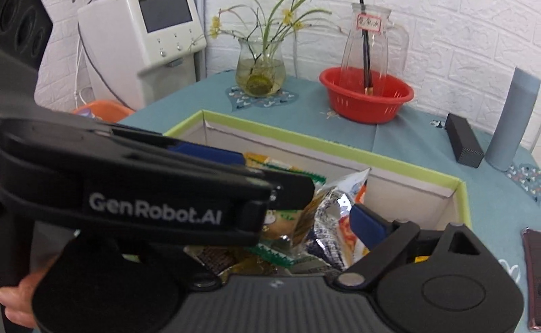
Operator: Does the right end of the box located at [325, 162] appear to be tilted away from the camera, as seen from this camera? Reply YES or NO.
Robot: NO
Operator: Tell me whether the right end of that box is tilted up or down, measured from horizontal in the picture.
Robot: Down.
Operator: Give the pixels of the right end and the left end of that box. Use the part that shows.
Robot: [476, 211] and [172, 111]
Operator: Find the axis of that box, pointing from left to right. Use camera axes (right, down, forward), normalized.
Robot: x=0.89, y=0.32, z=-0.33
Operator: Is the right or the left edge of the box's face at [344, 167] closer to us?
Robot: Right.
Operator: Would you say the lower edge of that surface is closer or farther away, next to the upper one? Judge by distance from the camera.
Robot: Farther away.
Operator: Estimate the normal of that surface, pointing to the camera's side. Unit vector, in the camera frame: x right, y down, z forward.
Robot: x=-0.46, y=0.50, z=-0.73
